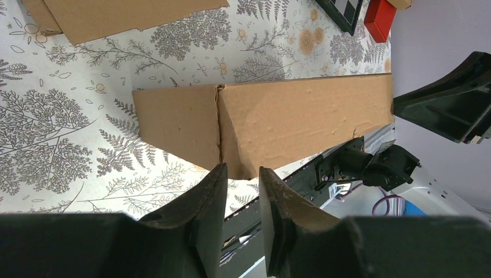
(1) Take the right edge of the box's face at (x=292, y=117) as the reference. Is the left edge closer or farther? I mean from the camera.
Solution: closer
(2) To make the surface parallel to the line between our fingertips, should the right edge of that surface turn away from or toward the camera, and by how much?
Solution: turn it toward the camera by 41°
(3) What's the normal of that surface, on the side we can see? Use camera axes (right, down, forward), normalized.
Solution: x=0.65, y=0.06, z=-0.76
